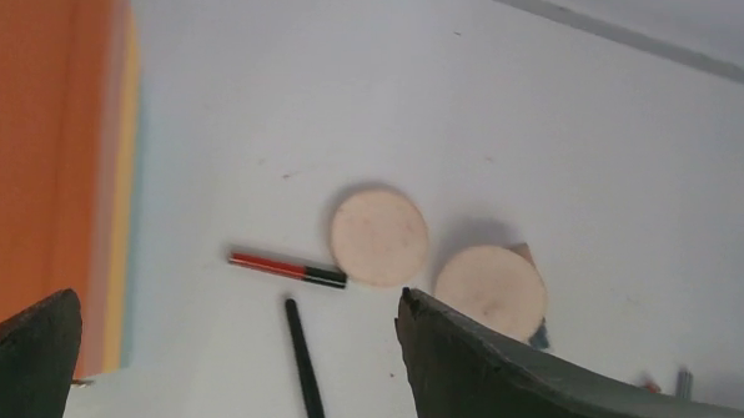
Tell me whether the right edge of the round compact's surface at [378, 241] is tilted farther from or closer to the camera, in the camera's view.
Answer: farther from the camera
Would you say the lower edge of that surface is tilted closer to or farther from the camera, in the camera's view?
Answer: closer to the camera
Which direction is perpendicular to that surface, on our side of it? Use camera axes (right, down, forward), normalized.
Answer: x=0.34, y=-0.26, z=-0.91
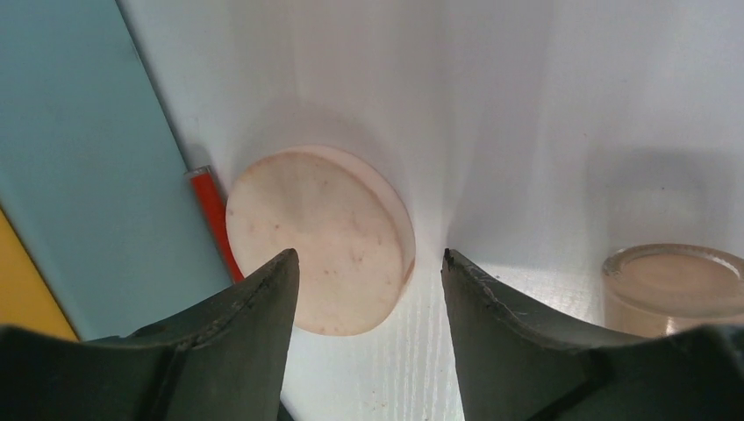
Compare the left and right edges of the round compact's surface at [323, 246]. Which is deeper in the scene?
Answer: the left edge
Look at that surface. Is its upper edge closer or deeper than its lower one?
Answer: closer
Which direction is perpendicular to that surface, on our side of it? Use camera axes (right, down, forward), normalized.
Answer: x=-0.39, y=0.36, z=-0.85
